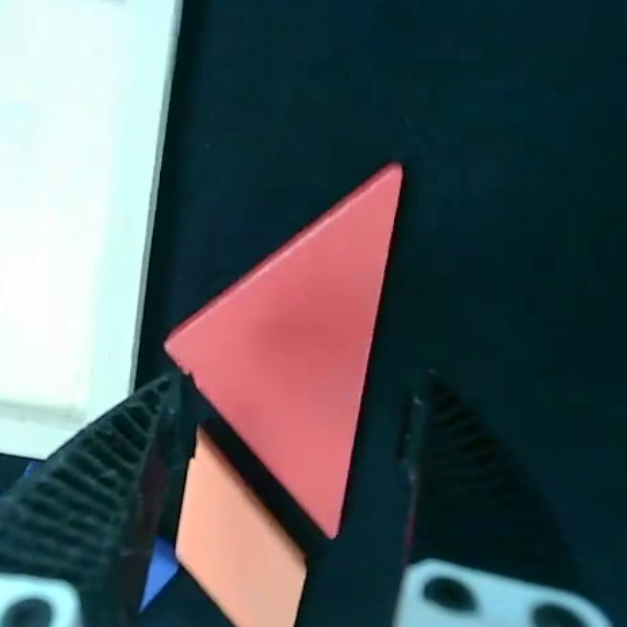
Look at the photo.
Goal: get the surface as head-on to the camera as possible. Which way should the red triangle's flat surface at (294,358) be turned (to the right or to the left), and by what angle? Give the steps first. Normal (right, down, forward): x=0.10, y=0.29, z=-0.95
Result: Turn it left by 4°.
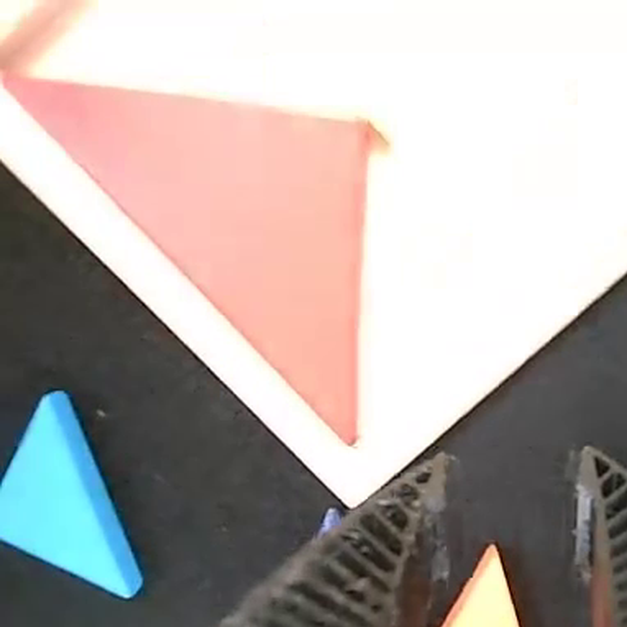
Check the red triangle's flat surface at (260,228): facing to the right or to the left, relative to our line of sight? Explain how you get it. Normal (right, down, forward): x=-0.15, y=0.08, z=-0.99
Result: Left.
